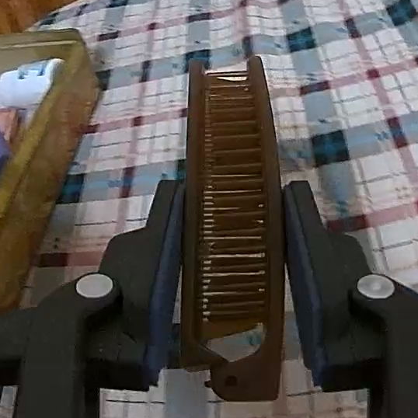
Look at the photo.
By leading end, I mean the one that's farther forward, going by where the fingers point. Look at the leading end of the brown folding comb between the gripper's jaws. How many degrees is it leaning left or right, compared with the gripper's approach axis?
0°
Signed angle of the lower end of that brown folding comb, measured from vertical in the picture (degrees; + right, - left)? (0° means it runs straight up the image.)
0
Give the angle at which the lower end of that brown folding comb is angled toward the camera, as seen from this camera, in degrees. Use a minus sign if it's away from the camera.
24
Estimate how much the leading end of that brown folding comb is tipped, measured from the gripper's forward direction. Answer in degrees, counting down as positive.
-35
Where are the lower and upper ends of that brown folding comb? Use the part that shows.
(233,401) and (232,57)
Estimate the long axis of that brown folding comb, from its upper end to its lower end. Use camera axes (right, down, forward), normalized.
[-0.02, 0.92, -0.40]
